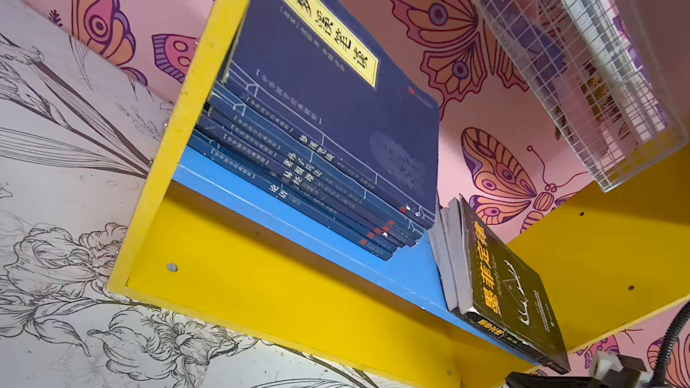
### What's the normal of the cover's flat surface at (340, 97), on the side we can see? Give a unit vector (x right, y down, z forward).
(0.62, -0.43, -0.66)

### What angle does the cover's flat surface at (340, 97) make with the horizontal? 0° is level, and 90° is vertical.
19 degrees

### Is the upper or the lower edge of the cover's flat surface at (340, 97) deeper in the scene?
upper

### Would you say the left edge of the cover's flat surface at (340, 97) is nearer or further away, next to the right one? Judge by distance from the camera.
nearer

